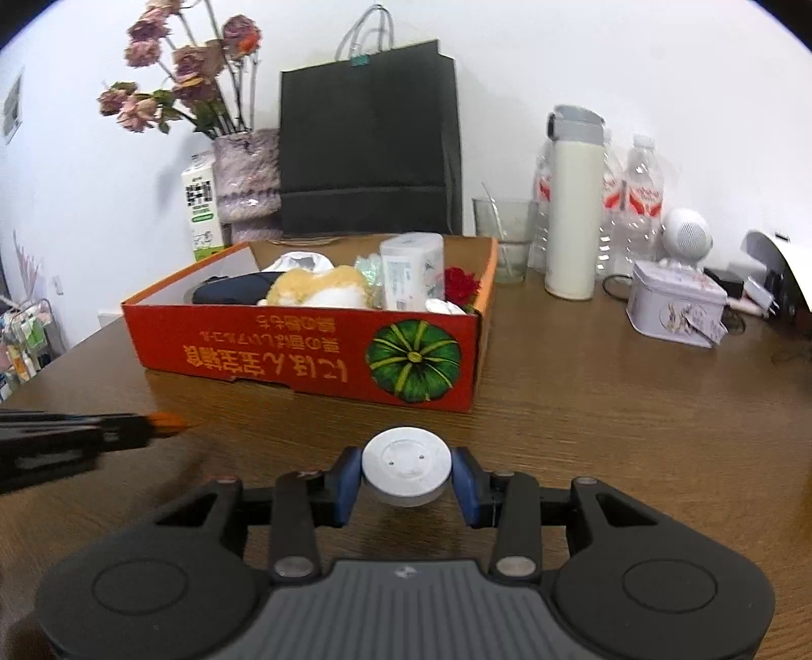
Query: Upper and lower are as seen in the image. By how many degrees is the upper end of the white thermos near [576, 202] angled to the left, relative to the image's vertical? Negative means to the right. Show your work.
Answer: Ends: upper [579, 106]; lower [567, 300]
Result: -4
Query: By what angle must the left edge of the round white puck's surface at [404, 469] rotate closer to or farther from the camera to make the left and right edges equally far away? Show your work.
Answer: Normal (right, down, forward): [-0.05, -0.86, -0.51]
Result: Turn it 4° closer to the camera.
